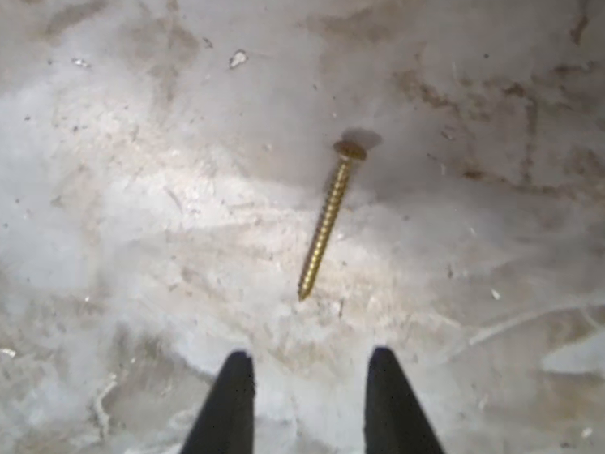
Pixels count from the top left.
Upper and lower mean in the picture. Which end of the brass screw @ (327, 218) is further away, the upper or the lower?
lower
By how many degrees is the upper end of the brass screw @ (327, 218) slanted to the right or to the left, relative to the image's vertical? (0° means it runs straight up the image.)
right by 18 degrees
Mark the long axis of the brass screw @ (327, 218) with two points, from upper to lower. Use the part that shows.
(353, 141) and (300, 300)
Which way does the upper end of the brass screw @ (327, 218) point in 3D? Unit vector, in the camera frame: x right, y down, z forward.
x=0.28, y=-0.81, z=-0.51
